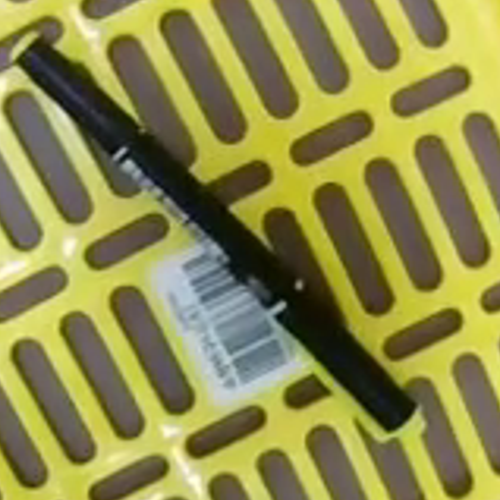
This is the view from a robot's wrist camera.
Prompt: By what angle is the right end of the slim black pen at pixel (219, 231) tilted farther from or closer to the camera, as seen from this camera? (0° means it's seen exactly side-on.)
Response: farther from the camera by 7°

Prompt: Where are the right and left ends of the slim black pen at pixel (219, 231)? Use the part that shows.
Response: (406, 422) and (24, 47)

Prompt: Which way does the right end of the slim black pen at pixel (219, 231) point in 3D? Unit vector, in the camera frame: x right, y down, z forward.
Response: x=0.70, y=0.70, z=0.15

